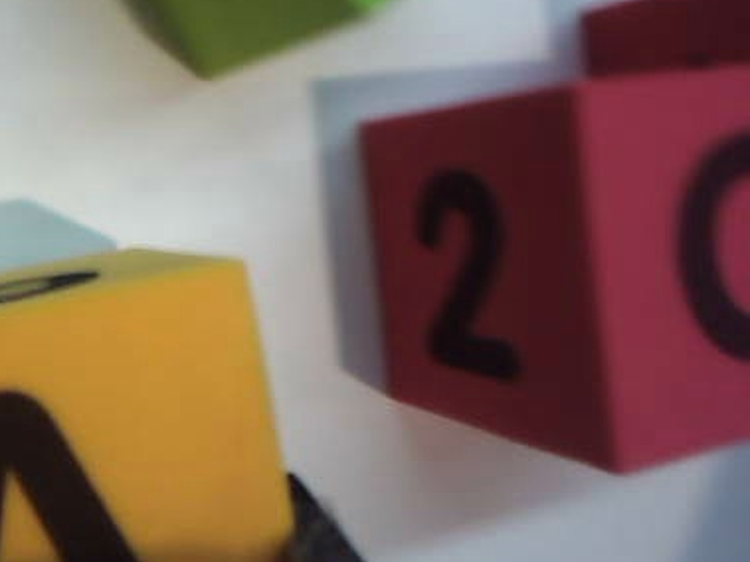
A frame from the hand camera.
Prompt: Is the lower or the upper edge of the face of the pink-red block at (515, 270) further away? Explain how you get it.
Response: Normal (right, down, forward): x=-0.83, y=0.13, z=-0.55
Result: the lower edge

